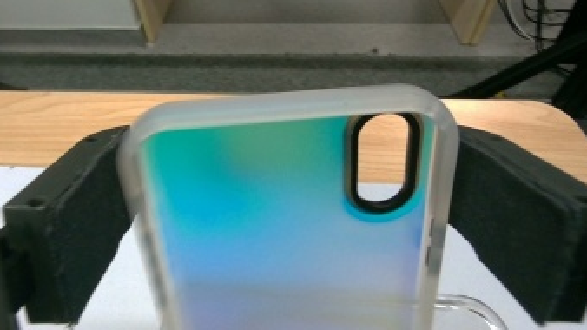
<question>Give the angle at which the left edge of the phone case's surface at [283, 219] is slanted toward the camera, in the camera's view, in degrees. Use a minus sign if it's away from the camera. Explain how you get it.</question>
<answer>Normal (right, down, forward): [0.08, 0.46, -0.88]
Result: 4</answer>
